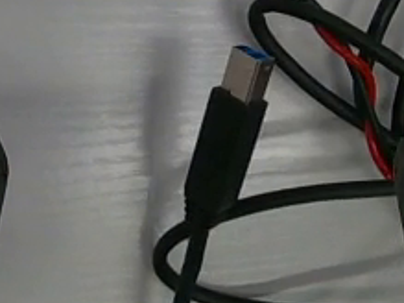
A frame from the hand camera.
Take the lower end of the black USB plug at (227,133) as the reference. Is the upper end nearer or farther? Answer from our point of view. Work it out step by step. Ends: upper (255,49); lower (199,219)
Axis, lower to upper (right, down, forward): x=0.27, y=-0.86, z=-0.44
Result: nearer
